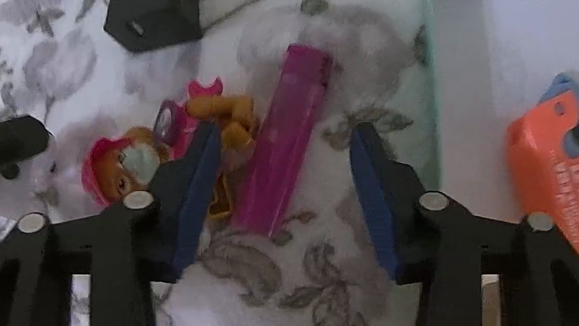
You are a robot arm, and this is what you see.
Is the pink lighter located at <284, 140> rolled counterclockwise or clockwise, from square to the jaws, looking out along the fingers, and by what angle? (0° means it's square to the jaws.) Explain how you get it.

Ends: upper <315, 48>; lower <252, 232>
Axis, lower to upper (right, down, forward): [0.31, -0.95, -0.02]
Fingers: [-0.02, -0.57, 0.82]
Result: 22° clockwise

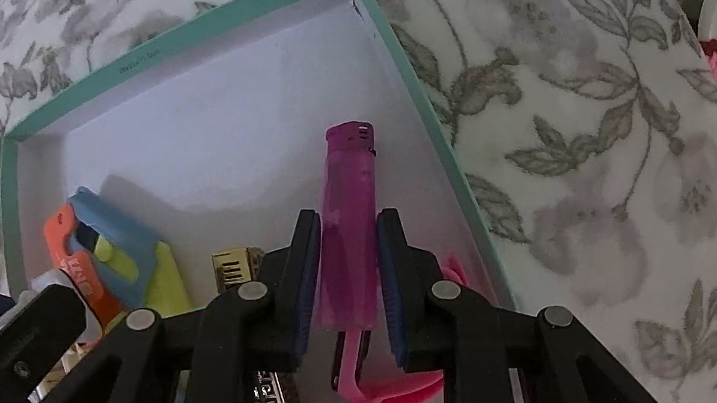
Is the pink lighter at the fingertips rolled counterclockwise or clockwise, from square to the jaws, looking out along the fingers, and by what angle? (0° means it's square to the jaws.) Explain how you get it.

Ends: upper <349, 121>; lower <347, 331>
Axis, lower to upper (right, down, forward): [0.00, -0.95, 0.30]
Fingers: [-0.04, -0.45, 0.89]
Result: 1° clockwise

